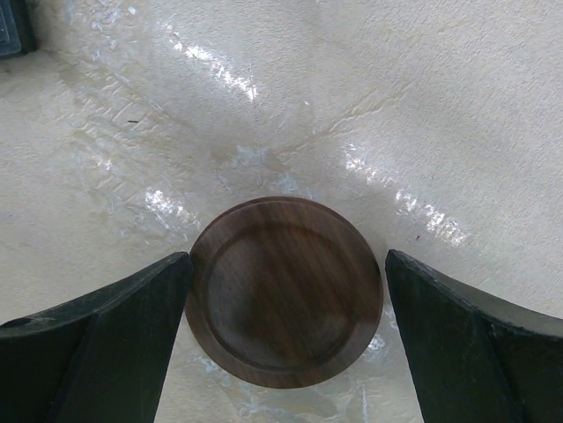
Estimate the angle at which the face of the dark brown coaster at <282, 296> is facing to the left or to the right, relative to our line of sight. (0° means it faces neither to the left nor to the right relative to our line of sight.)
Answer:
5 degrees left
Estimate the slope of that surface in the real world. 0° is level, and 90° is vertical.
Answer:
4 degrees
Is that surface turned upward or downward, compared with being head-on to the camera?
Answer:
down
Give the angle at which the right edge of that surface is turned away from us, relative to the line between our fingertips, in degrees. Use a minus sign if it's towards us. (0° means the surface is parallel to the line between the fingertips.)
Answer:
-3
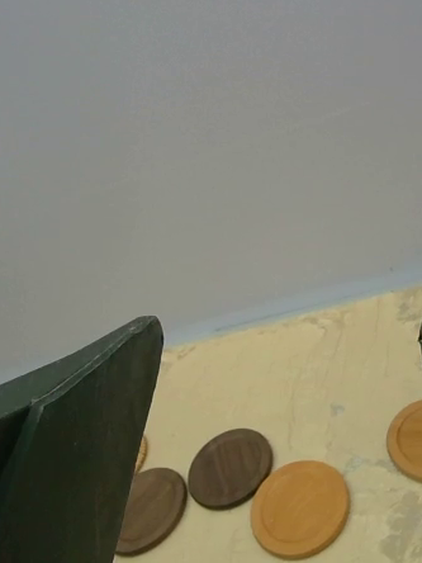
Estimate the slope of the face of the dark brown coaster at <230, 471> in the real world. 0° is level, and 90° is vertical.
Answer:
1 degree
